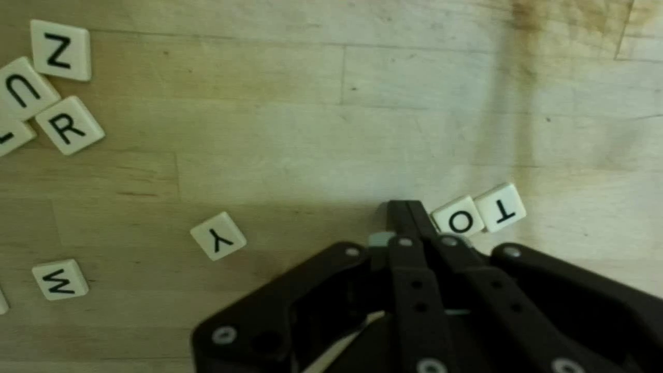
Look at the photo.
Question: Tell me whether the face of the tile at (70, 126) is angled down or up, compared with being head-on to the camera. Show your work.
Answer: Normal (right, down, forward): (0.05, 0.36, -0.93)
Result: down

